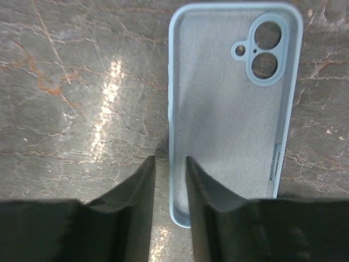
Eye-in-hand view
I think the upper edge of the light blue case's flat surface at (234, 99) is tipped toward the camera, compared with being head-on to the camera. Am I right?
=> yes
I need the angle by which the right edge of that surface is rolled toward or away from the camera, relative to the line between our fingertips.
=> 3 degrees toward
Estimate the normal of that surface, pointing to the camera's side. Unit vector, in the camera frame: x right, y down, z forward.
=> (-0.05, 0.29, -0.96)
